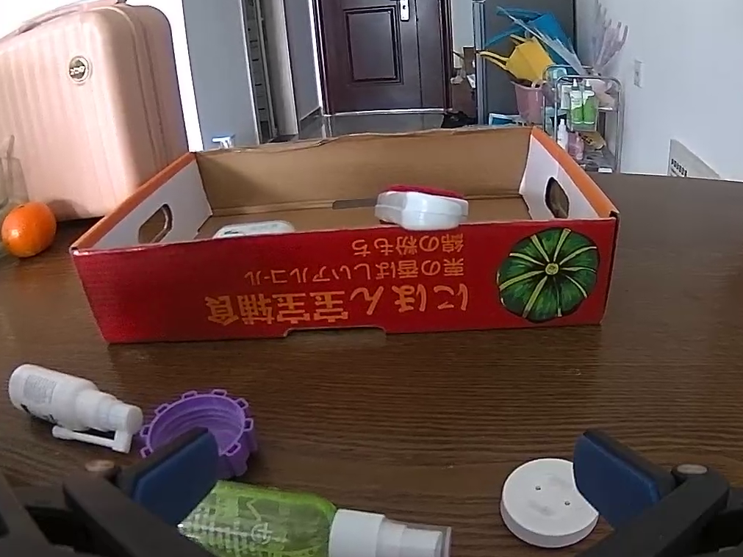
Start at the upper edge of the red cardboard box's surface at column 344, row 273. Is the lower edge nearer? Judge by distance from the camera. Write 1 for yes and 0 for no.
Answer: 0
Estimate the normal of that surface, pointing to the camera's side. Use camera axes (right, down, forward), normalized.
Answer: (-0.06, 0.53, -0.85)
